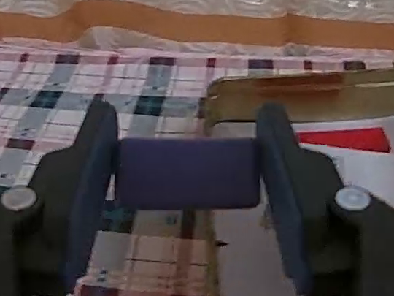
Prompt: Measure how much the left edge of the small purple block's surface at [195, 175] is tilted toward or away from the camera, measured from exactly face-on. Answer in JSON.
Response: {"direction": "toward", "degrees": 4}

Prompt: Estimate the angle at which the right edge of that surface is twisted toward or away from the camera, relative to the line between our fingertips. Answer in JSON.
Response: {"direction": "away", "degrees": 2}

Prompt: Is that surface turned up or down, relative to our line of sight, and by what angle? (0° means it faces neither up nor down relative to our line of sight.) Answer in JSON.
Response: {"direction": "down", "degrees": 9}

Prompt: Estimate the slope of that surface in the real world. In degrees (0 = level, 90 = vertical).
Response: 50°.

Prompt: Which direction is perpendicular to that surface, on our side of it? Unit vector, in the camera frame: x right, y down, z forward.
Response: (0.07, 0.09, -0.99)

